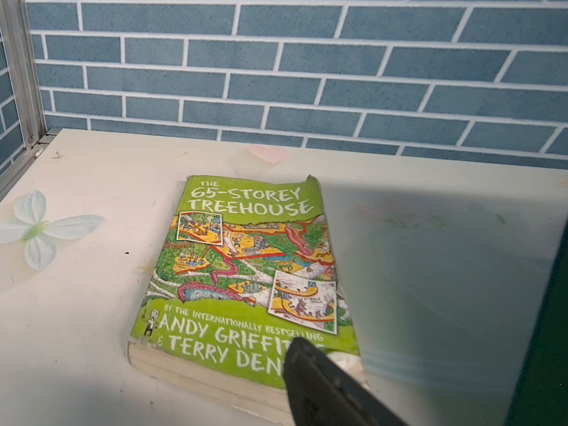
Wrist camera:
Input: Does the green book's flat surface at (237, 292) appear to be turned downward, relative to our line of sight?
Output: no
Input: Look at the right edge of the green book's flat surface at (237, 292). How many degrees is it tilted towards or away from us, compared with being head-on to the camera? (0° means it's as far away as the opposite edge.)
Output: 10° away from us
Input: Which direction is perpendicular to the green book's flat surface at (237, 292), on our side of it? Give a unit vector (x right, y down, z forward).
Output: x=0.18, y=-0.80, z=-0.58
